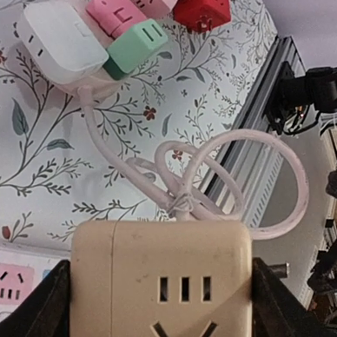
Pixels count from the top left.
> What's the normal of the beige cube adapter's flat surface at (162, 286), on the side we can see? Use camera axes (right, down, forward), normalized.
(0.00, -0.25, -0.97)
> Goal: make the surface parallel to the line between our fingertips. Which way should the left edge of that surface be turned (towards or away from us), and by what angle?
Turn it 2 deg towards us
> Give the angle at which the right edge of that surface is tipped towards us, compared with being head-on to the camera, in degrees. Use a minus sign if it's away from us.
1
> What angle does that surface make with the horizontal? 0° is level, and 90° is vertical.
46 deg
